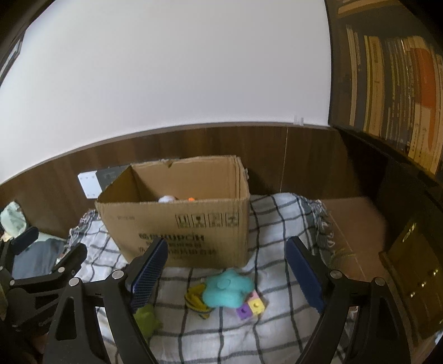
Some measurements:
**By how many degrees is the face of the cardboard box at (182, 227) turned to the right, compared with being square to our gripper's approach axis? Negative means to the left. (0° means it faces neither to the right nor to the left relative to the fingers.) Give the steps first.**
Normal (right, down, forward): [-0.01, 0.50, -0.87]
Fingers: [0.02, -0.20, 0.98]
Result: 1

